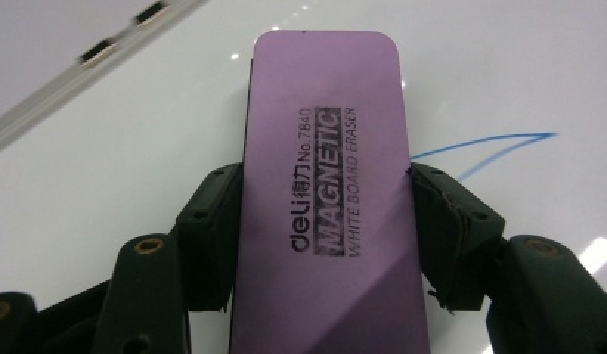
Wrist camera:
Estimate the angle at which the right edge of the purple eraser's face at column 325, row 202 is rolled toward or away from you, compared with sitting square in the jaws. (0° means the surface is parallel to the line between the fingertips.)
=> 0°
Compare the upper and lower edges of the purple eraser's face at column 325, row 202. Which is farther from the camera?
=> upper
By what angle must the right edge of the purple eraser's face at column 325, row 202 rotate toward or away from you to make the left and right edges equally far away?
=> turn it toward me by 5°
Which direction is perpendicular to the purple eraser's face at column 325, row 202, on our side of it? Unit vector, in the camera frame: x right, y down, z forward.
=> x=0.02, y=-0.31, z=-0.95
